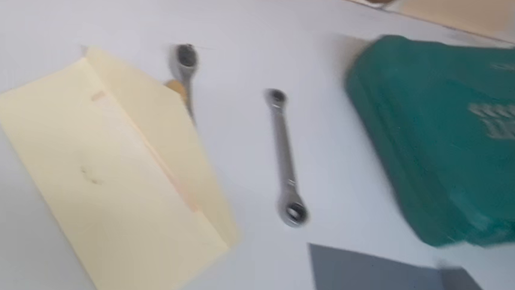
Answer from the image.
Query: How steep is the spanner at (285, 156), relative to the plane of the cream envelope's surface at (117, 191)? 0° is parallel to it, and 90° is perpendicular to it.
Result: 0°
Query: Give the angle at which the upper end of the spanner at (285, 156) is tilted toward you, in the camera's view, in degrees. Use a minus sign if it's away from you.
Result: -32
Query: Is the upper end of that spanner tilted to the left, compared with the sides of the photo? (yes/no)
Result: Yes
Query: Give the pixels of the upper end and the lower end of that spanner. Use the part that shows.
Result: (275, 88) and (295, 226)
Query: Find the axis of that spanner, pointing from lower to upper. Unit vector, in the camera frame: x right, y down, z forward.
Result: [-0.08, -0.83, 0.55]
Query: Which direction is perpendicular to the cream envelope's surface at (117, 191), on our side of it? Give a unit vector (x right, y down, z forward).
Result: [0.41, -0.52, -0.75]
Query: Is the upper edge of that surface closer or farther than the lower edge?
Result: Farther
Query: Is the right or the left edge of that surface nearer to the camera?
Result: Left
